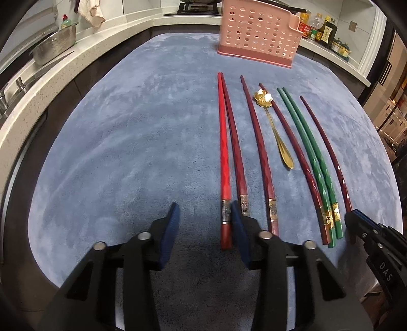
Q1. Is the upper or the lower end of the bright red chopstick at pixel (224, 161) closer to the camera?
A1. the lower end

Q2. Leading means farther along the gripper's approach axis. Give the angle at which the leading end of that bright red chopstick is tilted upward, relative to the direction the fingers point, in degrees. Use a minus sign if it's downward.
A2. 46

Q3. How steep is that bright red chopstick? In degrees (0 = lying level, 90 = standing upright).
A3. 0 degrees

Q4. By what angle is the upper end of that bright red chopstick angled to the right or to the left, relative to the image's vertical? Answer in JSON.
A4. {"direction": "left", "degrees": 2}

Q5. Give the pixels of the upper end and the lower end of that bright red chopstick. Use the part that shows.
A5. (219, 72) and (225, 250)

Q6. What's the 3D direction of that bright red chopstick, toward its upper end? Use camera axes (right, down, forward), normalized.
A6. (0.04, -0.88, 0.48)

